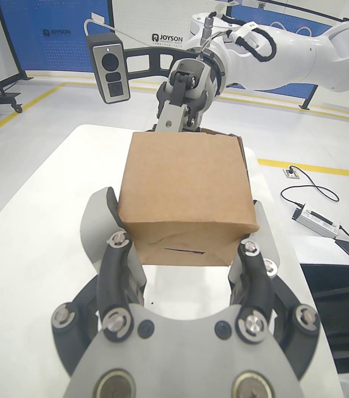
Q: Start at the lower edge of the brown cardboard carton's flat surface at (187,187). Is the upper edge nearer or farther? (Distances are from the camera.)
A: farther
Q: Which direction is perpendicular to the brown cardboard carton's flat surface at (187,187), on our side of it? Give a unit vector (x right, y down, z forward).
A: (-0.02, -0.49, -0.87)
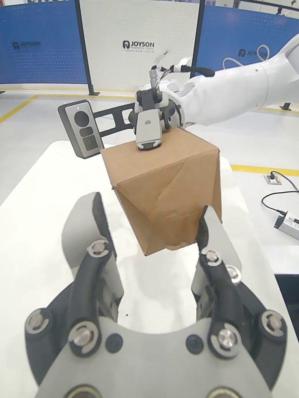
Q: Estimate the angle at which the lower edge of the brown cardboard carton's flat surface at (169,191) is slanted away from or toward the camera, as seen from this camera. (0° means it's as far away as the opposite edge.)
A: away by 15°
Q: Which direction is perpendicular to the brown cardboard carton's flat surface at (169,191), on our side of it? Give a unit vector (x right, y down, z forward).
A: (0.24, 0.28, -0.93)
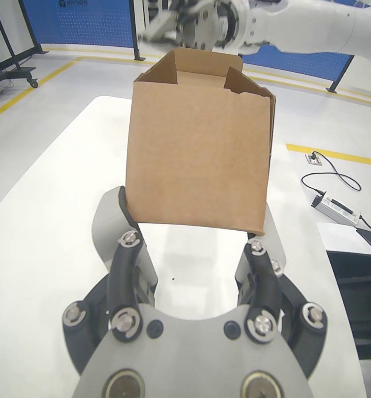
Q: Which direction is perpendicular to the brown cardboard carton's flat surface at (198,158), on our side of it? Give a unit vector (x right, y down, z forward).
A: (-0.06, -0.06, -1.00)
